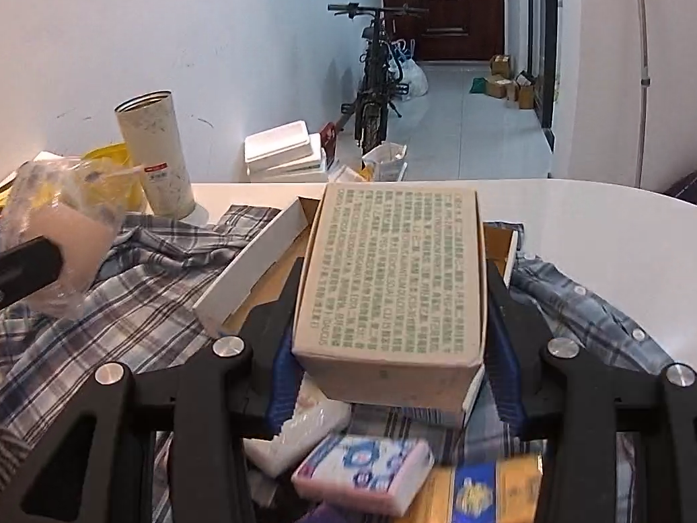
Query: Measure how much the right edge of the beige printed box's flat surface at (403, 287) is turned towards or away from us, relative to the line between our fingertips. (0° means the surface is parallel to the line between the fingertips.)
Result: Towards by 5 degrees
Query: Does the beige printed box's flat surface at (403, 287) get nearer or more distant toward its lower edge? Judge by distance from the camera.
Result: Nearer
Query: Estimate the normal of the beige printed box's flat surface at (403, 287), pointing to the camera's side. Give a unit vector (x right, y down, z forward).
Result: x=-0.17, y=-0.51, z=-0.84
